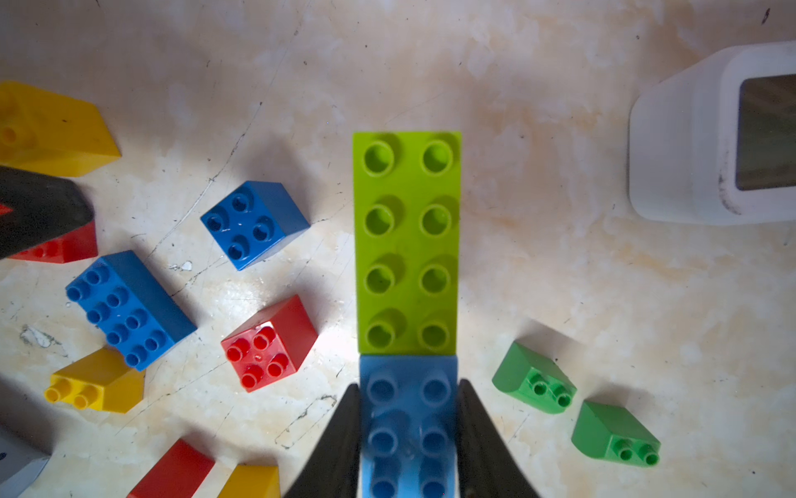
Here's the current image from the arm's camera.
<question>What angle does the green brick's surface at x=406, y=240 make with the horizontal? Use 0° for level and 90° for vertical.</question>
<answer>3 degrees.</answer>
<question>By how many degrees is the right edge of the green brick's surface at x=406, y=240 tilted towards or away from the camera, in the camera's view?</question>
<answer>0 degrees.</answer>
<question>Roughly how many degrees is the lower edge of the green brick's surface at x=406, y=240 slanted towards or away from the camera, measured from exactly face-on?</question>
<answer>Away by 6 degrees.</answer>
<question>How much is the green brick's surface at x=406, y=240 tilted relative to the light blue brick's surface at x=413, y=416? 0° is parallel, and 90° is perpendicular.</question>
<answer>4 degrees.</answer>
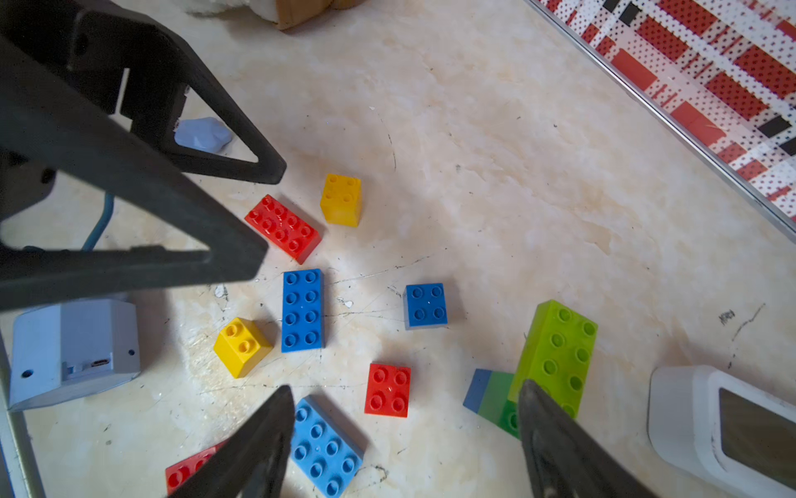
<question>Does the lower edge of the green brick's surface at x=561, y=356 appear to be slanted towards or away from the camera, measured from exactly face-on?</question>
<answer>Towards.</answer>
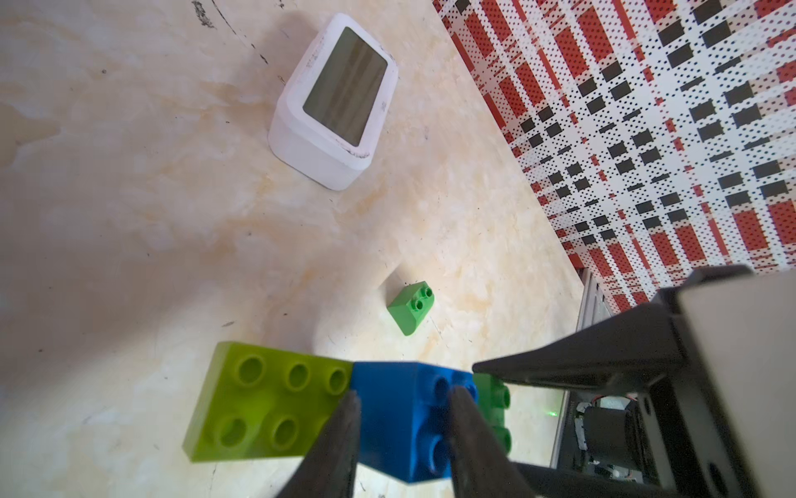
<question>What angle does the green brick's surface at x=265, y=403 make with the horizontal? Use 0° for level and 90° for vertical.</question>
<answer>8 degrees.</answer>
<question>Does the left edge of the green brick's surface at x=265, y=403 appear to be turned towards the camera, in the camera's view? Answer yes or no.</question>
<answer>Yes.</answer>
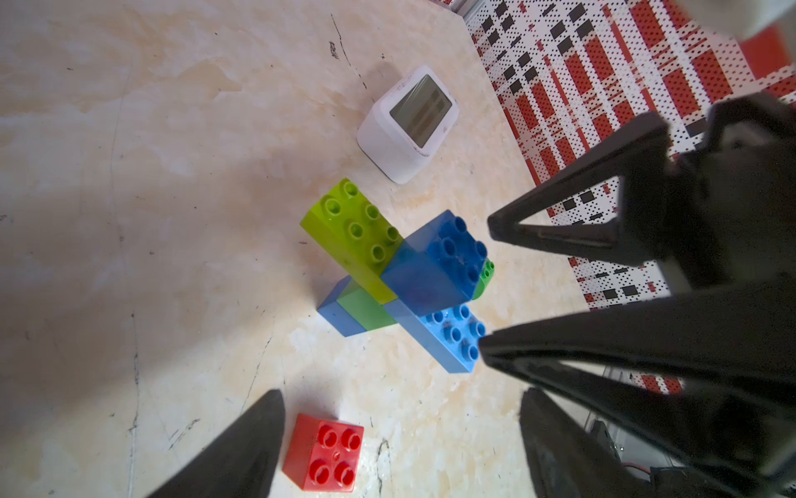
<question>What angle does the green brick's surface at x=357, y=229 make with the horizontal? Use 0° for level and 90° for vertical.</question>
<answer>14 degrees.</answer>
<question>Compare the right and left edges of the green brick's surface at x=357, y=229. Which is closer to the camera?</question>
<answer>Left.</answer>
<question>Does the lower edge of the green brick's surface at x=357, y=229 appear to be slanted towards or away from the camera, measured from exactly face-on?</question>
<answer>Towards.</answer>
